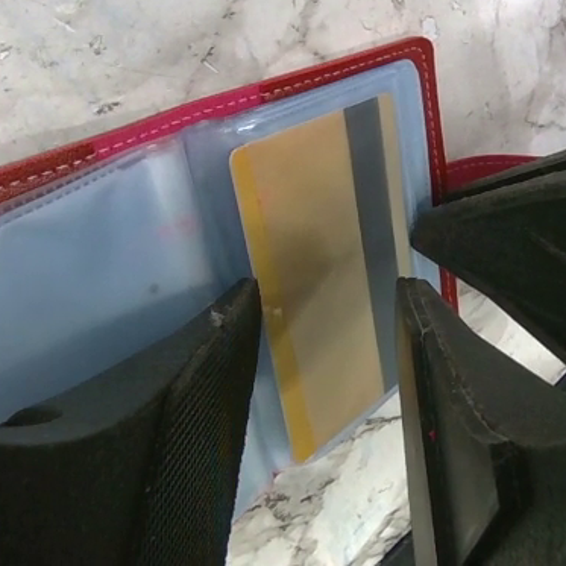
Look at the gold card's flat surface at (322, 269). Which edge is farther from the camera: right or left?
Right.
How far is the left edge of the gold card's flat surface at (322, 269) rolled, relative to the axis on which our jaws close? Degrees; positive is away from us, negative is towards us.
-46
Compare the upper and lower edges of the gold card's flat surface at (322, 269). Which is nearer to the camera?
Upper.
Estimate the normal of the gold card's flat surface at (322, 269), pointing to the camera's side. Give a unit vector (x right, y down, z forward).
(0.64, 0.24, -0.73)
